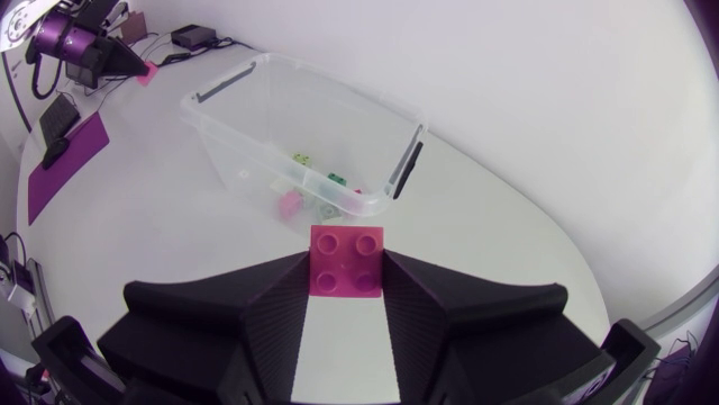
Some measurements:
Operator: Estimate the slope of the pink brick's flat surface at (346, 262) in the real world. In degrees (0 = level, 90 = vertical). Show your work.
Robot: Normal (right, down, forward): x=0.04, y=-0.11, z=-0.99
Up: x=0.19, y=-0.57, z=-0.80
Result: 30 degrees
